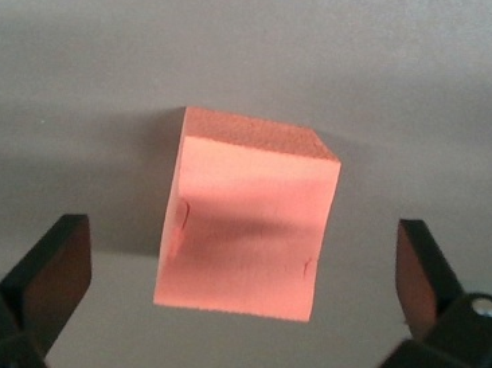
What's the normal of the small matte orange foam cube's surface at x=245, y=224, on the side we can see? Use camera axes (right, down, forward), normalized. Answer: x=0.10, y=0.30, z=-0.95
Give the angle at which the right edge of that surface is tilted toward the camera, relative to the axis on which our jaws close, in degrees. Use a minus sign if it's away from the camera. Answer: -9
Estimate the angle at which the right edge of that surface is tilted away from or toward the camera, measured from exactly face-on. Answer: away by 6 degrees
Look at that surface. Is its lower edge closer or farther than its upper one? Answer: farther
